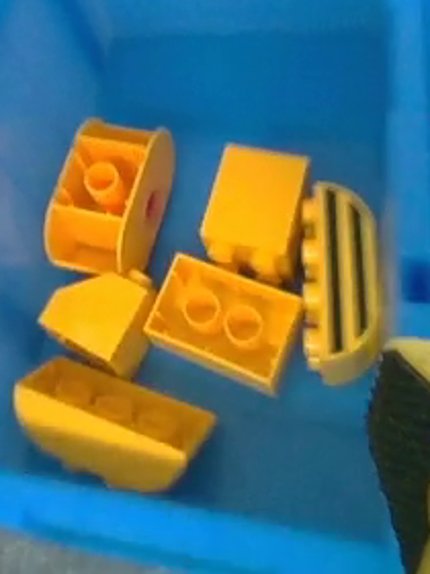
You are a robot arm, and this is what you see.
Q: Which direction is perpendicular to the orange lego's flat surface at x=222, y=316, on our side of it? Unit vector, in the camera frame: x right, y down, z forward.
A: [-0.18, -0.25, -0.95]
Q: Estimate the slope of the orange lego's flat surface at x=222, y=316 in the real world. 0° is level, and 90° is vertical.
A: 6°
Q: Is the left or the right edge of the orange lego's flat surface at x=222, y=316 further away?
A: left
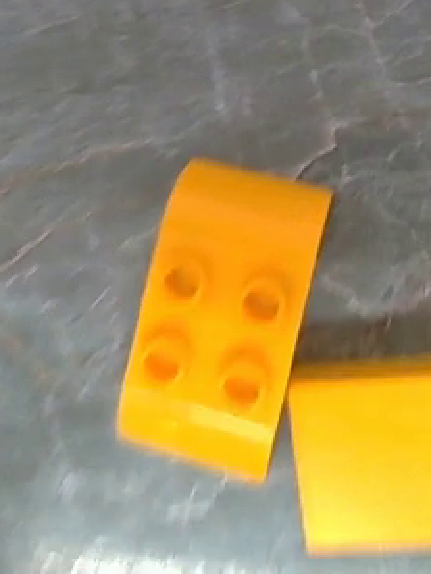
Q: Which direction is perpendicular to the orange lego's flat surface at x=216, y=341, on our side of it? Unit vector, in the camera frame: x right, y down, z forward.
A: [-0.17, 0.11, -0.98]
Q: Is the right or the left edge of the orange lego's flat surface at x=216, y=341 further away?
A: left
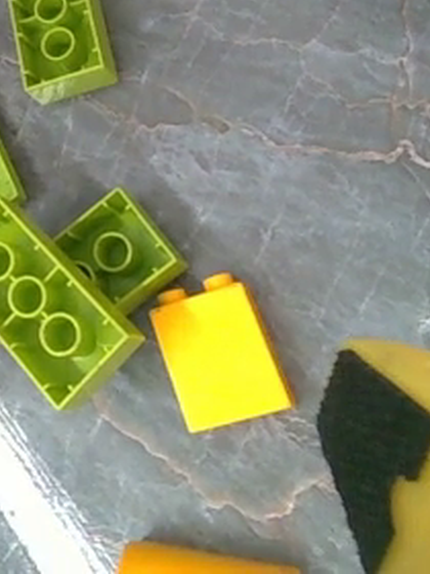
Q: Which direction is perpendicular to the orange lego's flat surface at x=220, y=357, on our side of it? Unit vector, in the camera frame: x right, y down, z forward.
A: [-0.18, -0.09, -0.98]
